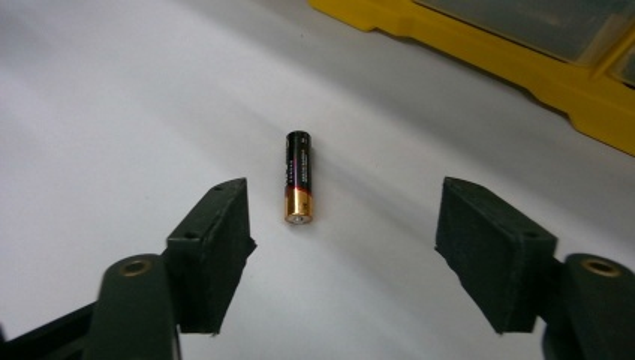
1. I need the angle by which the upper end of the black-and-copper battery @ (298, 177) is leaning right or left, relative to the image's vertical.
1° left
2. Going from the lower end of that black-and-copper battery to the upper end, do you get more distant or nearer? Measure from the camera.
More distant
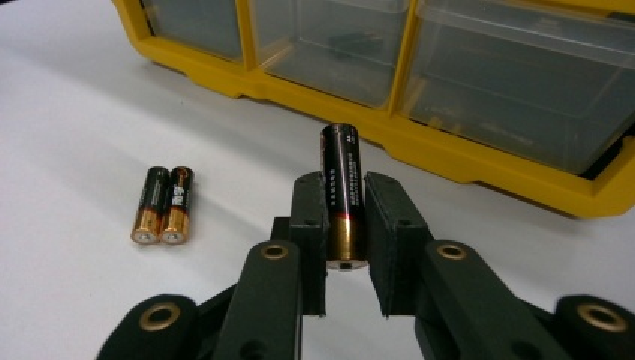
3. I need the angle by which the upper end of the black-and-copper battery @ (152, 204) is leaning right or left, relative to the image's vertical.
12° right
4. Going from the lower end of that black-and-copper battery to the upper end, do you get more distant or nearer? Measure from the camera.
More distant
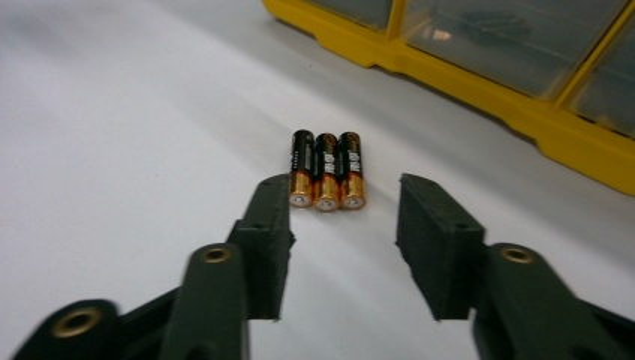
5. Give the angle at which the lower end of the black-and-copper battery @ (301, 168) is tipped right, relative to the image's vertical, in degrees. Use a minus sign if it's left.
-2
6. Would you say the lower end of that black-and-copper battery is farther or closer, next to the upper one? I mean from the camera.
Closer
